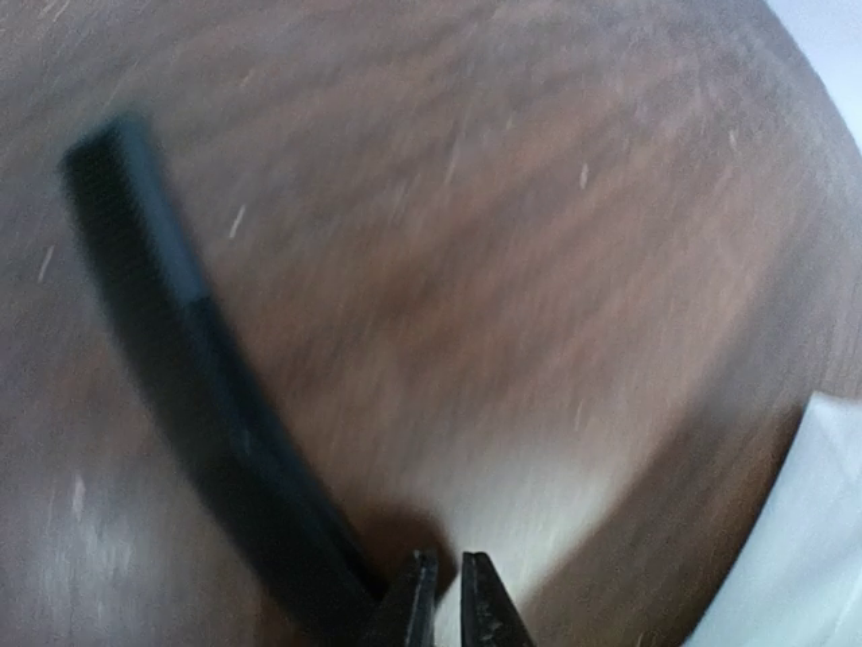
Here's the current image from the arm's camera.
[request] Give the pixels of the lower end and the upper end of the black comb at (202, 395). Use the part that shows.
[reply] (359, 635) and (99, 125)
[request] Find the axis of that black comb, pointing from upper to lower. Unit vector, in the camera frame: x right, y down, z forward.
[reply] x=0.48, y=0.88, z=0.00
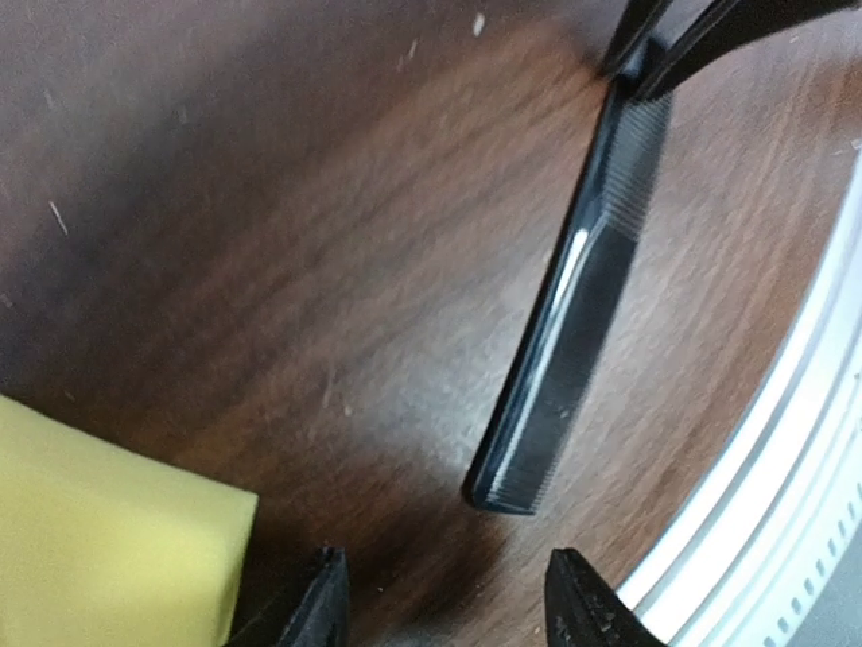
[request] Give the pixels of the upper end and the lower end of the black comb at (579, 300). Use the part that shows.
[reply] (644, 77) and (495, 514)
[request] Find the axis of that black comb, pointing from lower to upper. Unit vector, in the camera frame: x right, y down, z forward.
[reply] x=0.38, y=-0.92, z=0.12
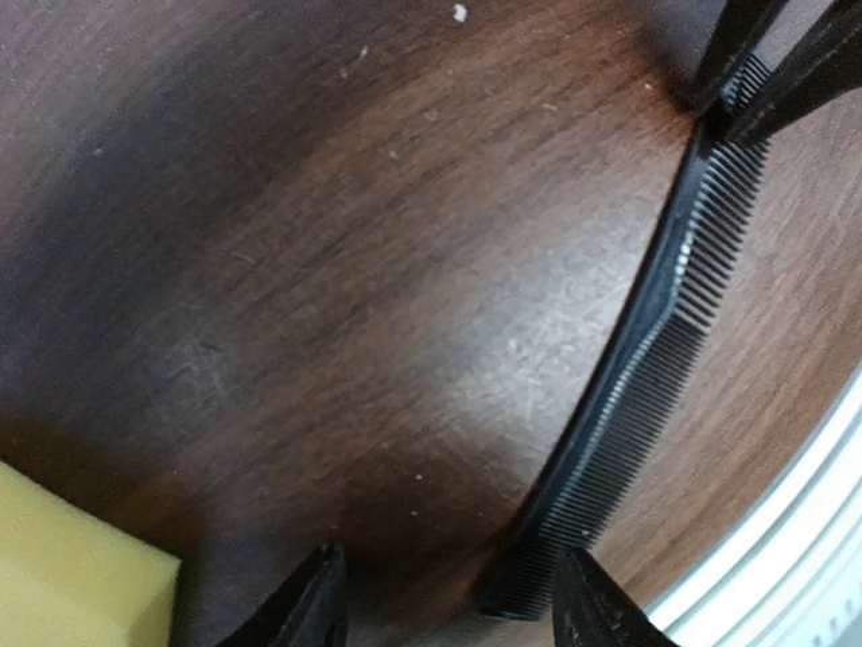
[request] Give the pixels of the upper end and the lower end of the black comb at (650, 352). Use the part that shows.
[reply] (755, 58) and (493, 618)
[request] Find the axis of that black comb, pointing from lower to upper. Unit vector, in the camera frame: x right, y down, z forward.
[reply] x=0.45, y=-0.89, z=-0.03
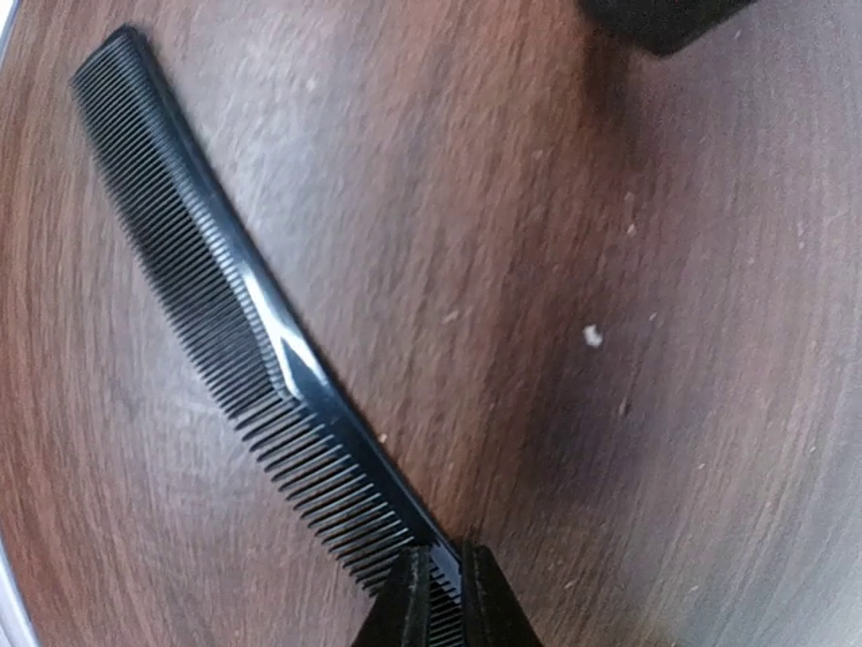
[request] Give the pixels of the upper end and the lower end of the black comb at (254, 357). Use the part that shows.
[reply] (90, 42) and (475, 632)
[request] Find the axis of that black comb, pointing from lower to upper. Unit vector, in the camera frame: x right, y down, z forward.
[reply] x=-0.51, y=-0.84, z=-0.18
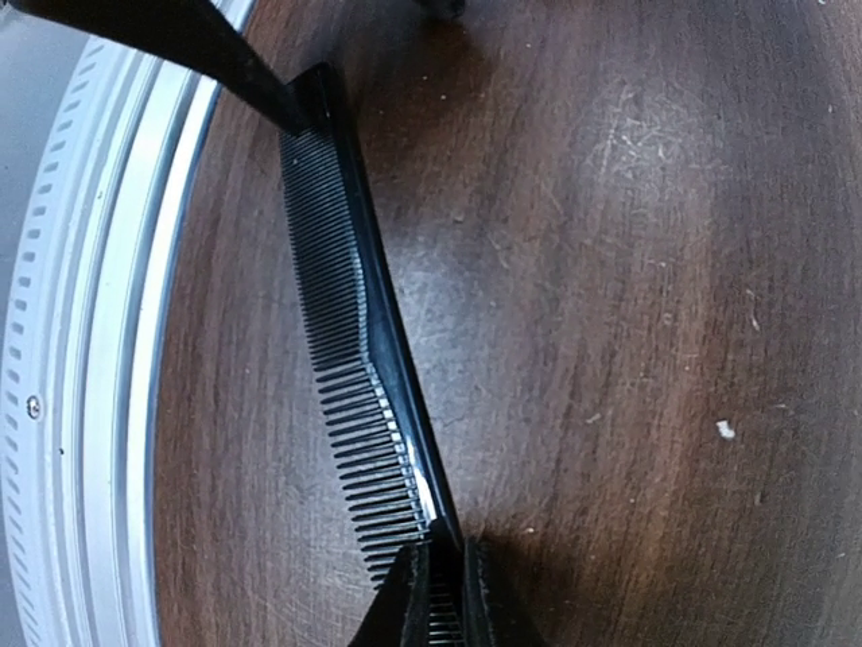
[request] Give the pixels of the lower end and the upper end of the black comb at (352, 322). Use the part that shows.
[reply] (417, 574) and (305, 67)
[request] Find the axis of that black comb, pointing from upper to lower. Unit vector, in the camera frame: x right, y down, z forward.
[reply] x=0.24, y=0.96, z=-0.17
